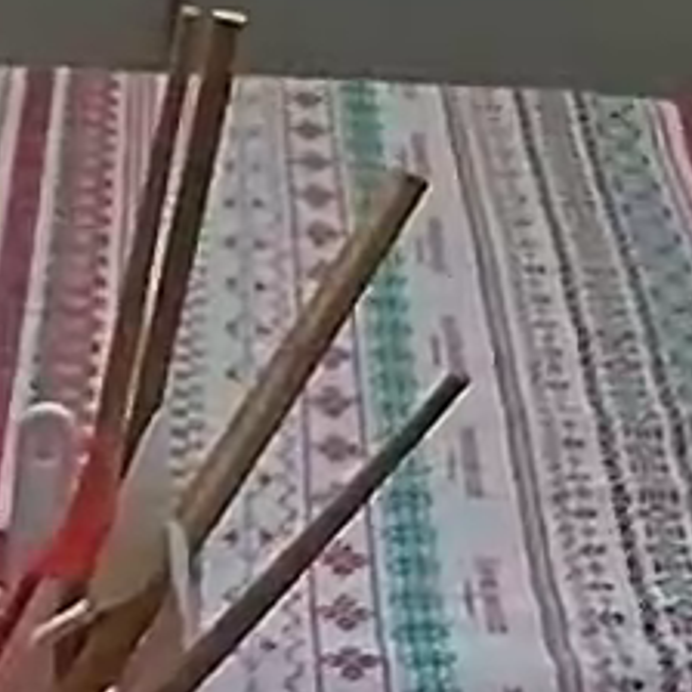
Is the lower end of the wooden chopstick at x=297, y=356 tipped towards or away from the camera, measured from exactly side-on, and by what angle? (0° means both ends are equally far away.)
Away by 2°
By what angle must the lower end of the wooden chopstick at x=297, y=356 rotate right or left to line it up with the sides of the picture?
Turn it right by 33°
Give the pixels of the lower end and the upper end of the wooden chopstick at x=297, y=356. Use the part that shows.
x=175, y=541 and x=417, y=170
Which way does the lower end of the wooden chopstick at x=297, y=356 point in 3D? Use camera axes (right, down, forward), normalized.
x=-0.55, y=0.84, z=0.02
